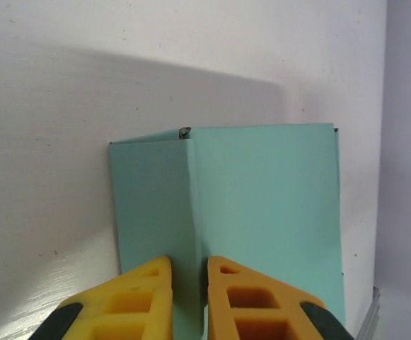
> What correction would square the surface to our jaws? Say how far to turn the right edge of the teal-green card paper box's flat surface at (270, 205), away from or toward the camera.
turn it 46° toward the camera
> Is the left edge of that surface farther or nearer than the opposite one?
nearer
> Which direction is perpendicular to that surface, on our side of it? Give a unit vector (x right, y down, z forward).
(0.76, 0.00, -0.65)
